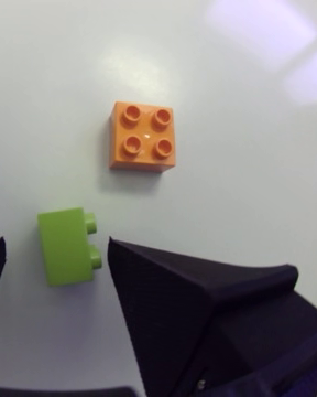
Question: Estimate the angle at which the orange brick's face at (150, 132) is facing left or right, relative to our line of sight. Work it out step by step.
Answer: Normal (right, down, forward): [0.35, -0.06, -0.93]
Result: right by 19 degrees

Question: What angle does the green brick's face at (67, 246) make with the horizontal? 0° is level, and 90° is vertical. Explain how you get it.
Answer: Normal (right, down, forward): [0.36, -0.05, -0.93]
Up: [0.35, -0.07, -0.94]
Result: 1 degree

